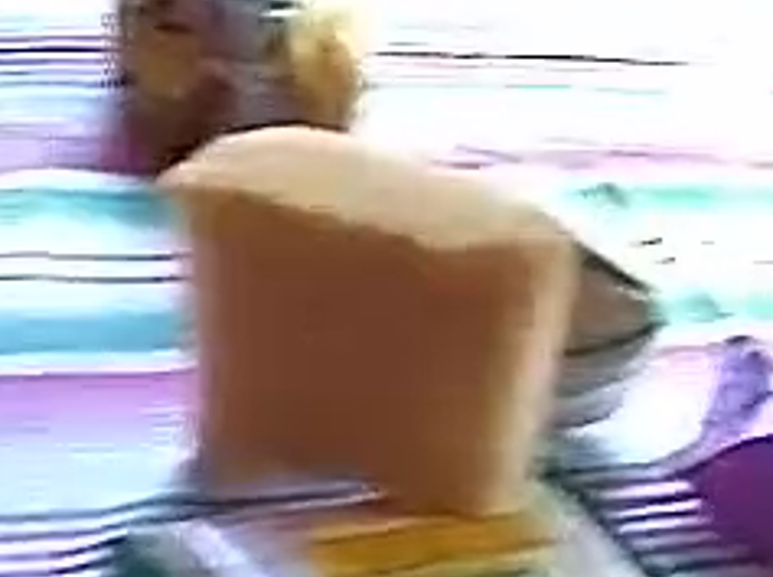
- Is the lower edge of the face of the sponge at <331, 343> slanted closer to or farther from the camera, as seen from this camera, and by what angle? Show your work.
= Normal (right, down, forward): [-0.34, 0.32, -0.88]
Result: 22 degrees farther
